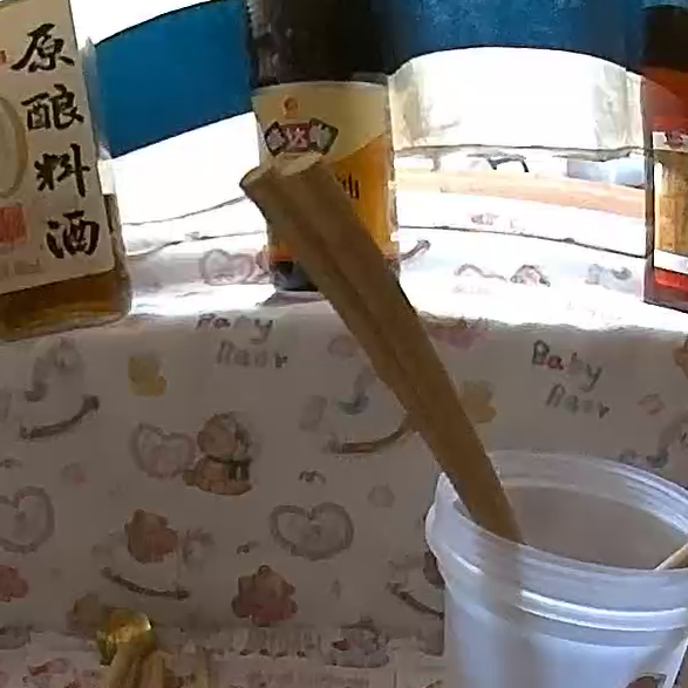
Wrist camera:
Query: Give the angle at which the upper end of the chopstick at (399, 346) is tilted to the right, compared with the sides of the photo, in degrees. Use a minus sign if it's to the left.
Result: -32
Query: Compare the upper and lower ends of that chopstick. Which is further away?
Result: the lower end
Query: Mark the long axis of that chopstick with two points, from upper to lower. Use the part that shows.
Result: (268, 160) and (509, 545)
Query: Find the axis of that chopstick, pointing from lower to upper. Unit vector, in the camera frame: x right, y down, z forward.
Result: x=-0.48, y=-0.72, z=-0.51
